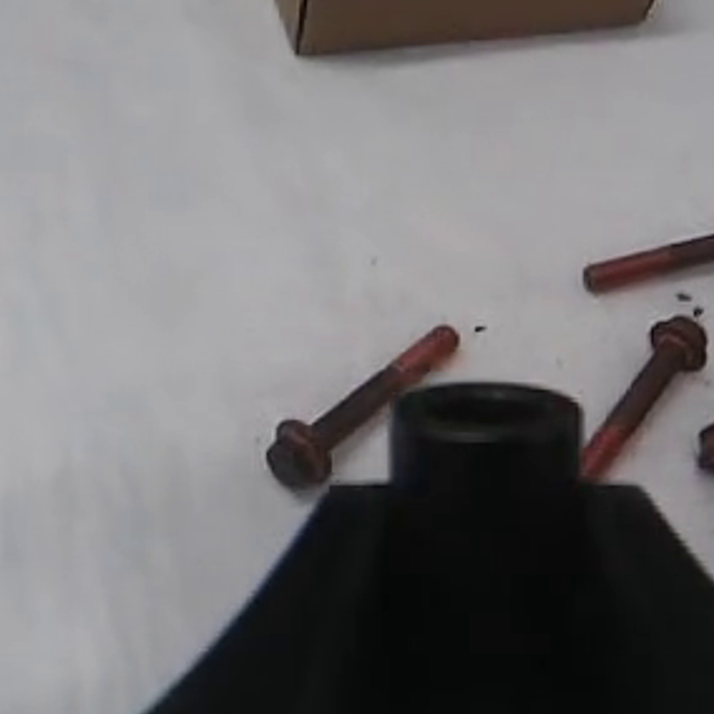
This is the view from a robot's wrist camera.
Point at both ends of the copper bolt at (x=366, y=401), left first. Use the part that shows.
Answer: (x=275, y=476) and (x=454, y=329)
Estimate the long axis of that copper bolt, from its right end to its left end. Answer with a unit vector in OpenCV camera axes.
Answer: [-0.65, 0.50, -0.58]
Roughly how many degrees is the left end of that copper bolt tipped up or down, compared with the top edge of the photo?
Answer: down by 39 deg
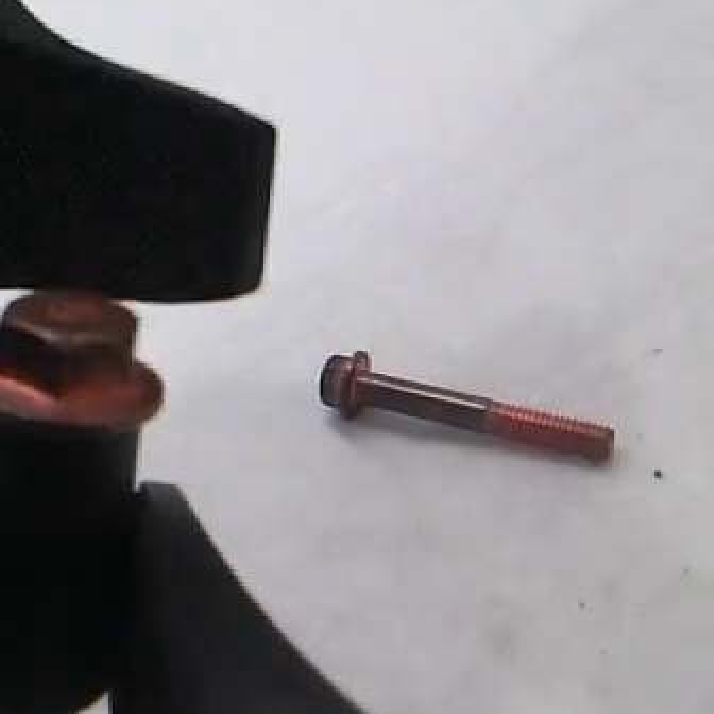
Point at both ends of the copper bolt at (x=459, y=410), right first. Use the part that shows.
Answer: (x=613, y=448) and (x=321, y=376)
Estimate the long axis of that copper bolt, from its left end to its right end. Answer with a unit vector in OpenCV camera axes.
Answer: [0.93, 0.22, -0.29]
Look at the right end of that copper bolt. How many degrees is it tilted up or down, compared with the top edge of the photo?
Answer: down by 14 deg
